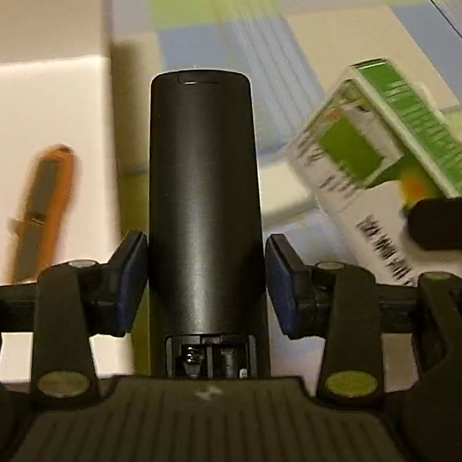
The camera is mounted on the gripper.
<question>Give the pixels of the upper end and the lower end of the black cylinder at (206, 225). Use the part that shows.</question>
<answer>(195, 69) and (218, 379)</answer>
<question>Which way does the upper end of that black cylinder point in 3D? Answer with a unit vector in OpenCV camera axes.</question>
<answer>[-0.09, -0.95, 0.28]</answer>
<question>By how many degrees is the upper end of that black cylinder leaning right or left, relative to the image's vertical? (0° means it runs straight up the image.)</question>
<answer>Left by 4°.</answer>
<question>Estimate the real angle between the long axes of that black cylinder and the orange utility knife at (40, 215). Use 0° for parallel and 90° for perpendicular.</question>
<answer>14°.</answer>
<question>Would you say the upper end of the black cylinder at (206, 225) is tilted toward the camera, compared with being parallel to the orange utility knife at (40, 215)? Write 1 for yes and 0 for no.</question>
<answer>1</answer>
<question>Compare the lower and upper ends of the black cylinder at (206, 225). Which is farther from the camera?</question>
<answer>The upper end.</answer>
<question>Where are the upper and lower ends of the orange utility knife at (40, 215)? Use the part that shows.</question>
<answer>(62, 144) and (20, 287)</answer>
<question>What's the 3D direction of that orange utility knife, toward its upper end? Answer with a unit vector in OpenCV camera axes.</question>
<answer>[0.05, -0.88, 0.48]</answer>
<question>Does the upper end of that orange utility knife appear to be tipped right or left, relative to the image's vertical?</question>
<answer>Right.</answer>
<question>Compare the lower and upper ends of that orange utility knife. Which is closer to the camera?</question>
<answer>The lower end.</answer>
